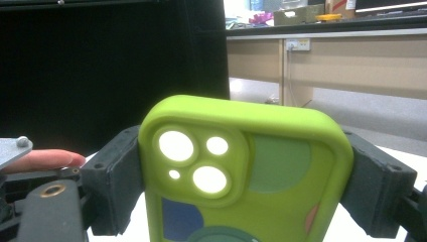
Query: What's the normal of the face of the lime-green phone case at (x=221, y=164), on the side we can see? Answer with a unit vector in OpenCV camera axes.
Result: [-0.12, 0.30, -0.95]
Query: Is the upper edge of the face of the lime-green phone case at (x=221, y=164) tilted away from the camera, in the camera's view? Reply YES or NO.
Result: NO
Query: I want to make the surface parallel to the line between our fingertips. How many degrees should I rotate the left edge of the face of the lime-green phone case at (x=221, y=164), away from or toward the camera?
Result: turn it toward the camera by 7°
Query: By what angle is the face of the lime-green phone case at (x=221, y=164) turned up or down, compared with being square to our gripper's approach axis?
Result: down by 1°
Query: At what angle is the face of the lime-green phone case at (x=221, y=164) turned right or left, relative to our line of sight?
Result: left by 6°
